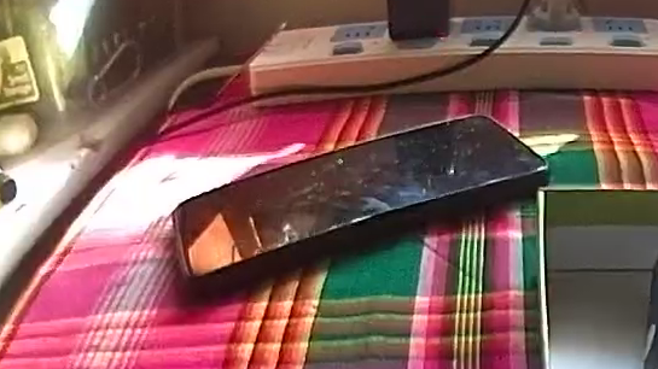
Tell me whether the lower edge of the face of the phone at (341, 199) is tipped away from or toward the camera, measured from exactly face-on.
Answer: toward
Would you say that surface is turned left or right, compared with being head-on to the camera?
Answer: left
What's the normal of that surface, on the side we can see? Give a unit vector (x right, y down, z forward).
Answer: [-0.15, -0.88, -0.45]
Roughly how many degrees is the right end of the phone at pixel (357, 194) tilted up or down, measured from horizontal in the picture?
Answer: up by 18°
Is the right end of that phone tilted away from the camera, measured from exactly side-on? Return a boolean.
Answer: true
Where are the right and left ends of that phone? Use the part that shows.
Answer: (542, 143) and (177, 259)
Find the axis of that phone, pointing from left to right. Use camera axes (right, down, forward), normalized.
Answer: [0.94, -0.27, 0.20]
